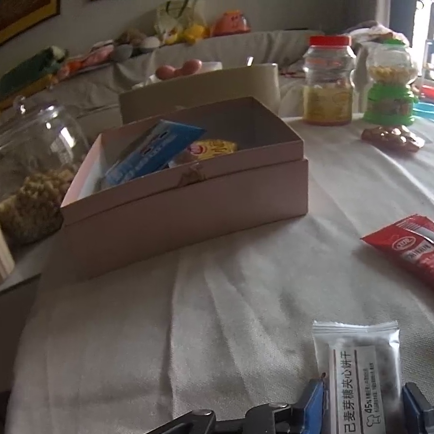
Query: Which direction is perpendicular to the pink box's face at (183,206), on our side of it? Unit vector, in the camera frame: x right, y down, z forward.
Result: x=0.13, y=0.42, z=-0.90
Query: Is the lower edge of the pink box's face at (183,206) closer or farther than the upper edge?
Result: Farther.
